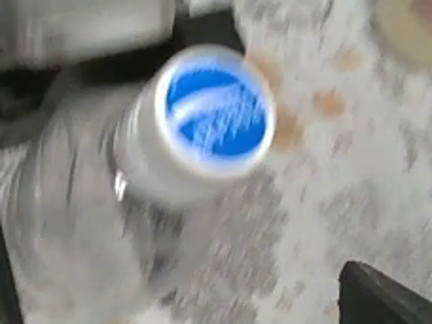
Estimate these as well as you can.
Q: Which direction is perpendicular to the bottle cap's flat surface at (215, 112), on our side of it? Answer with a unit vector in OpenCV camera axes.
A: (0.29, -0.22, -0.93)
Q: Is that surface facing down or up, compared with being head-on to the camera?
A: up
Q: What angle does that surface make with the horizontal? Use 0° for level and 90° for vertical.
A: 13 deg
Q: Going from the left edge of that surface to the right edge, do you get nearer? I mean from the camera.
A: no
